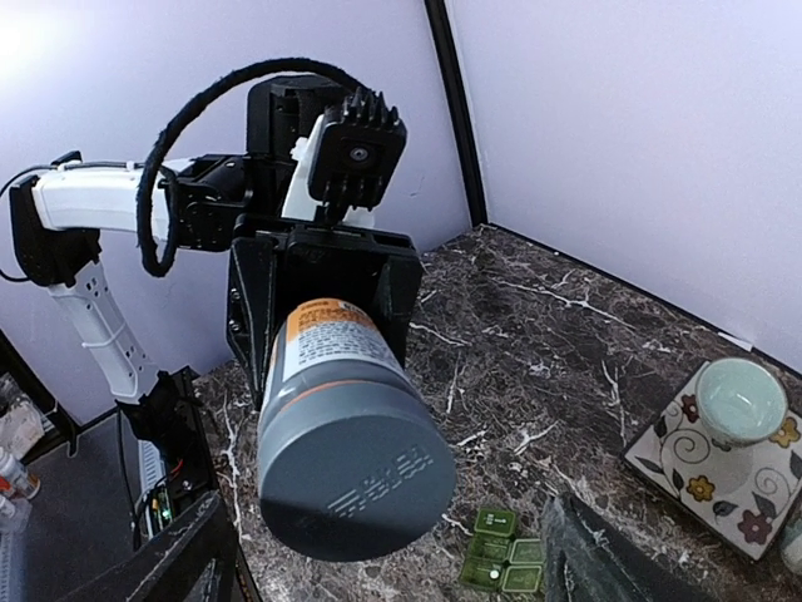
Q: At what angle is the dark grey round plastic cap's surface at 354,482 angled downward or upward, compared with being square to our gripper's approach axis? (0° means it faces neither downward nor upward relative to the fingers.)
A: 10 degrees up
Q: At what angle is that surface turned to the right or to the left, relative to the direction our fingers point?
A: 13 degrees right
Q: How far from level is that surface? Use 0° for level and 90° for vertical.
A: 75 degrees
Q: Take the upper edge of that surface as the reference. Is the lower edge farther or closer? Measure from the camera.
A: farther
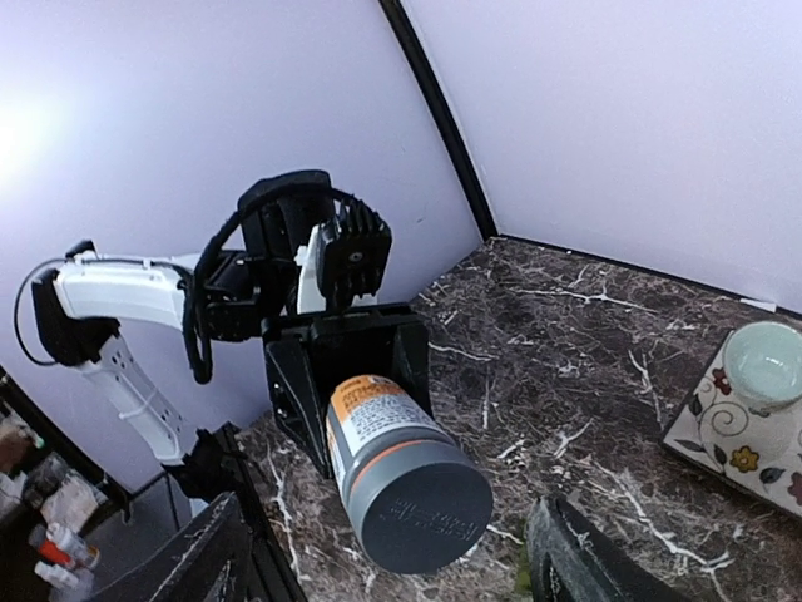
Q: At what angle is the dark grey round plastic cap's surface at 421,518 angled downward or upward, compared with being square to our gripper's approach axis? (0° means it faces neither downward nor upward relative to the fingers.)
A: 16 degrees up
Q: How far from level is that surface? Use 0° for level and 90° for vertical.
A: 76 degrees
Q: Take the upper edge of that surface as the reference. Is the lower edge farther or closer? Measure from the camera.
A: farther
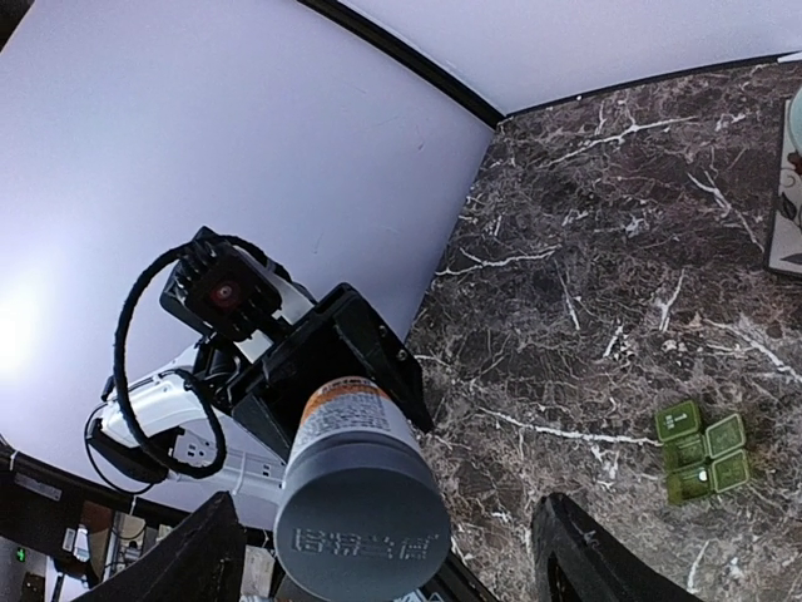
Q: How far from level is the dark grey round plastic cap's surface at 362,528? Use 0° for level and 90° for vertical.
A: 70 degrees
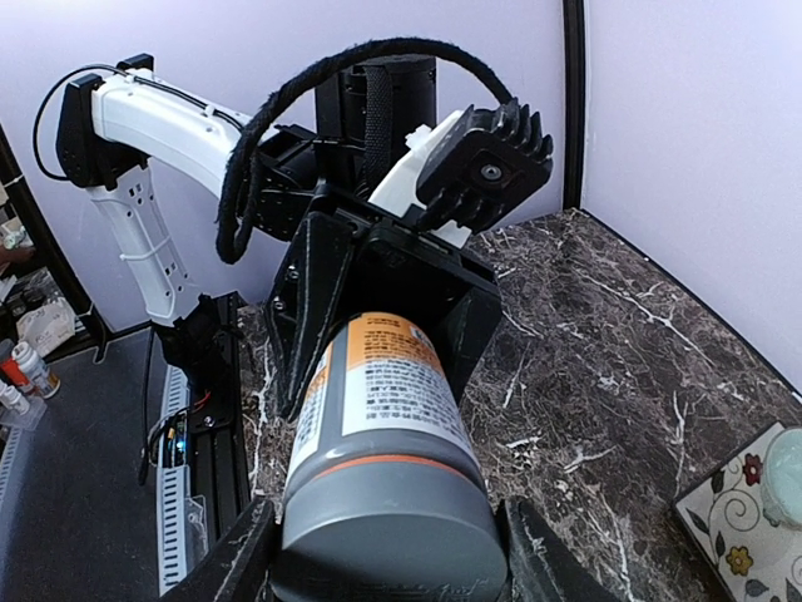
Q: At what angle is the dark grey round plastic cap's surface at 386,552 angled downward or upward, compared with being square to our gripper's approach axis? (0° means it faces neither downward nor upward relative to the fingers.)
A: 11 degrees up
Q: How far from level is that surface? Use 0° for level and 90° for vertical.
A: 66 degrees
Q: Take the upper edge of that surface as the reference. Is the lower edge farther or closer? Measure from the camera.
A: farther
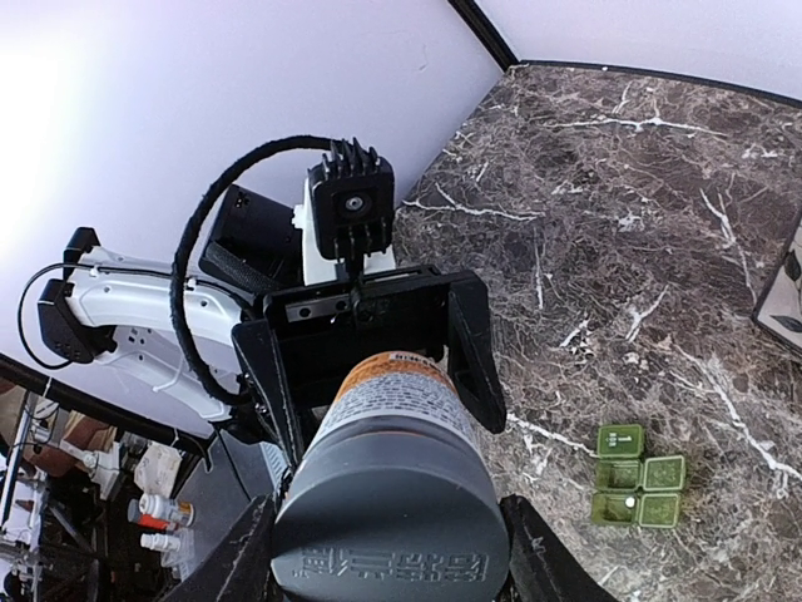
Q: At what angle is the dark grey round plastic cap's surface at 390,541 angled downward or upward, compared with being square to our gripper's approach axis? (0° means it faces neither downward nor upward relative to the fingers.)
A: 22 degrees up
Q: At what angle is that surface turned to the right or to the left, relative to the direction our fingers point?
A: 1 degree left
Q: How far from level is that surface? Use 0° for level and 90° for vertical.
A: 52 degrees
